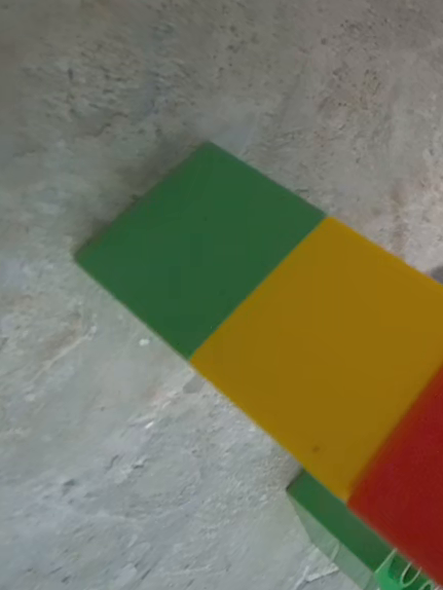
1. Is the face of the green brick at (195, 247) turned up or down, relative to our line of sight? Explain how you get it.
Normal (right, down, forward): x=-0.53, y=-0.45, z=-0.72
Result: Up
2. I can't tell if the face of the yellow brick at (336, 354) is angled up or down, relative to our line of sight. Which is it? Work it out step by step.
Normal (right, down, forward): x=-0.55, y=-0.39, z=-0.74
Result: Up
